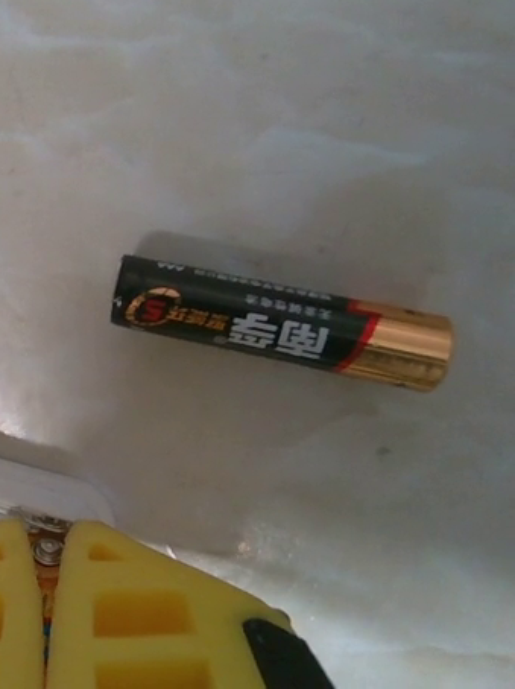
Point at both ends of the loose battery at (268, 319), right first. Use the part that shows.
(451, 359) and (115, 286)
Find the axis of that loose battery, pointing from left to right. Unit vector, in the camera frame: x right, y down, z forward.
(0.96, 0.23, 0.15)
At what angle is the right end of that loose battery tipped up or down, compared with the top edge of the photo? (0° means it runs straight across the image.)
Down by 12 degrees.
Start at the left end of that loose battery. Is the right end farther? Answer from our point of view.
Yep.
